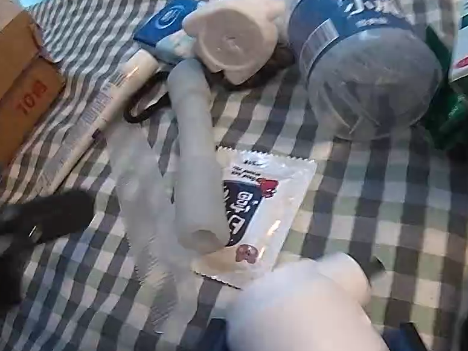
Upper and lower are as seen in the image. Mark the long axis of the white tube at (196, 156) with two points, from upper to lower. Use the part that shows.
(189, 59) and (208, 253)
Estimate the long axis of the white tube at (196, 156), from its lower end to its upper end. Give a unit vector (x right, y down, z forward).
x=-0.15, y=-0.72, z=0.67
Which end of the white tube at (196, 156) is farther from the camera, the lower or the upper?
The upper end.
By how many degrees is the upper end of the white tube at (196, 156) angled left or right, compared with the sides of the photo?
Left by 6°.
